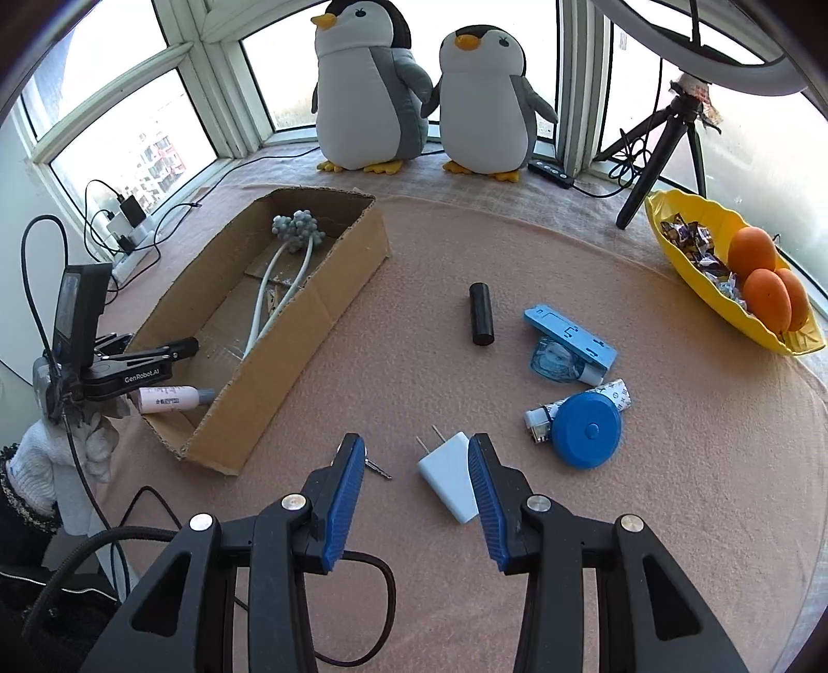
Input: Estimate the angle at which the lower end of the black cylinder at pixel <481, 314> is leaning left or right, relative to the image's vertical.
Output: 5 deg right
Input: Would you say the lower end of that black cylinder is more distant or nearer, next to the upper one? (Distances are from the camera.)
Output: Nearer
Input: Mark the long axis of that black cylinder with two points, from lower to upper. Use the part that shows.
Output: <483, 346> and <478, 282>
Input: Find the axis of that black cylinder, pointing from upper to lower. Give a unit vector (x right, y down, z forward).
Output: x=-0.05, y=0.85, z=-0.53
